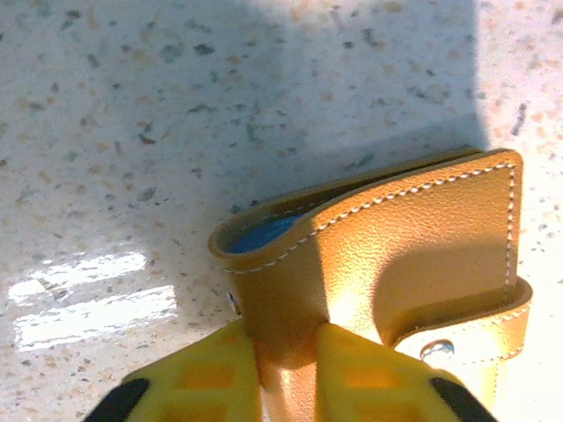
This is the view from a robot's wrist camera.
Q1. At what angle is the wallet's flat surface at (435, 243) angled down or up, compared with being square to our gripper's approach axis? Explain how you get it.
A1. Normal (right, down, forward): (0.16, 0.34, -0.93)
Fingers: (0.01, -0.43, 0.90)
Result: 5 deg up

